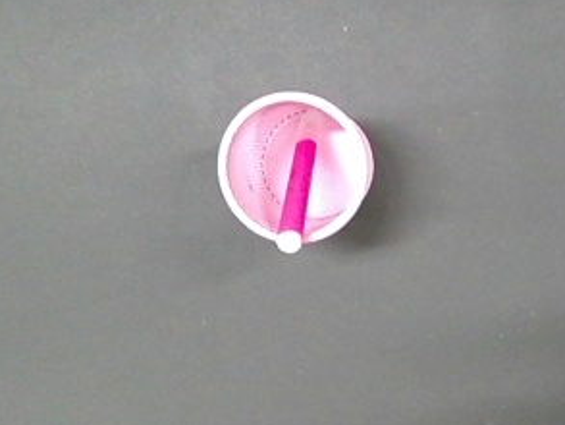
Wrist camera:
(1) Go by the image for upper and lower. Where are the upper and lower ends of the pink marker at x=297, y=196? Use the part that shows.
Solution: x=308, y=139 and x=286, y=253
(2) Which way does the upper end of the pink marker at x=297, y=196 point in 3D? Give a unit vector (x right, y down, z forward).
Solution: [0.14, -0.66, 0.74]
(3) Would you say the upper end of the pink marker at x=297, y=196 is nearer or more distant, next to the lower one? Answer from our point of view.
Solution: More distant
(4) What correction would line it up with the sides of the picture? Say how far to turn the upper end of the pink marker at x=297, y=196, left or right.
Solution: Turn it left by 11°
